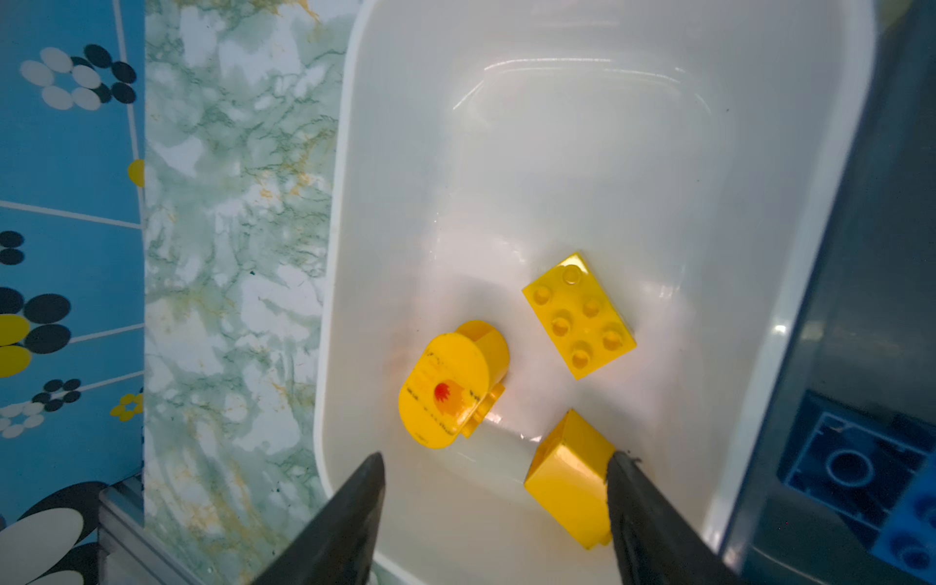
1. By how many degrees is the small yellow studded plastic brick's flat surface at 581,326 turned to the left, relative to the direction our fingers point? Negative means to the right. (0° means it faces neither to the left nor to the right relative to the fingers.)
23
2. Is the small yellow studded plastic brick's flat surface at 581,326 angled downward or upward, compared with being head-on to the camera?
Downward.
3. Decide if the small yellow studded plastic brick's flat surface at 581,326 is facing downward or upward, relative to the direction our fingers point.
Upward.
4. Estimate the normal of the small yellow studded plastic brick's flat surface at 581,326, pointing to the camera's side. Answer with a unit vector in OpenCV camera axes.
[-0.43, 0.15, -0.89]
